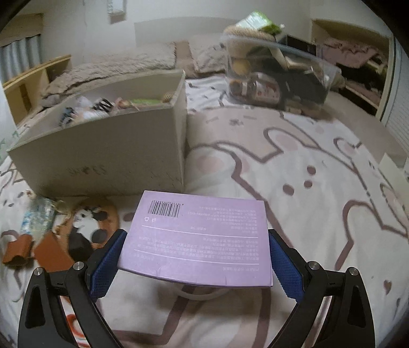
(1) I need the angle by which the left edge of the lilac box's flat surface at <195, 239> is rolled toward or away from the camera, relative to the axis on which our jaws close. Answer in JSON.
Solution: {"direction": "none", "degrees": 0}
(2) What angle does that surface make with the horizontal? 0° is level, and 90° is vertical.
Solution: 2°
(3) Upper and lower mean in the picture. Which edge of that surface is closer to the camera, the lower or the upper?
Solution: the lower edge
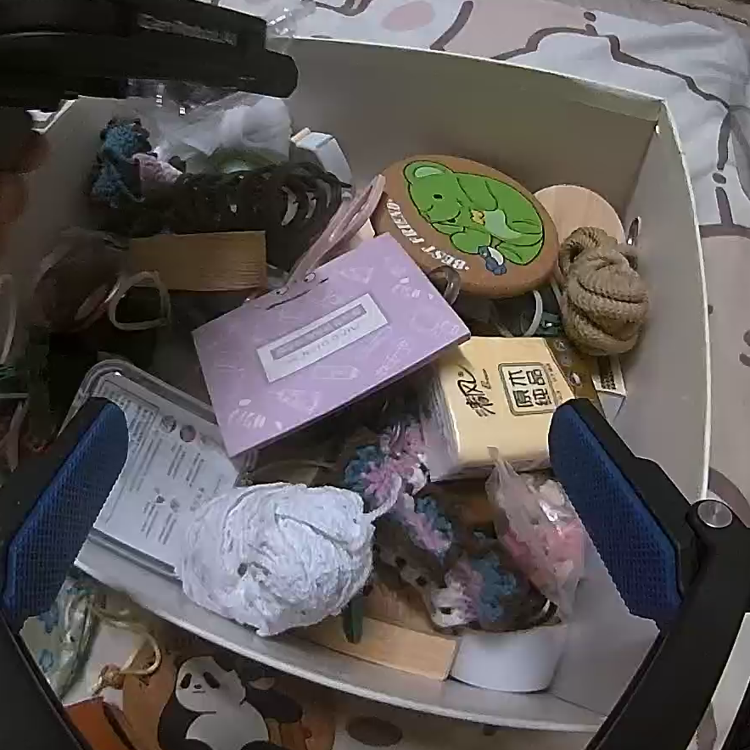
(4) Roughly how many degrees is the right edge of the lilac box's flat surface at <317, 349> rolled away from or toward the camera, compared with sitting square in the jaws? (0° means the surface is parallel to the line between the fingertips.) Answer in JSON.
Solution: {"direction": "toward", "degrees": 15}
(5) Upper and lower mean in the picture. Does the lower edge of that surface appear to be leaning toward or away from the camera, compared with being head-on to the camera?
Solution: toward
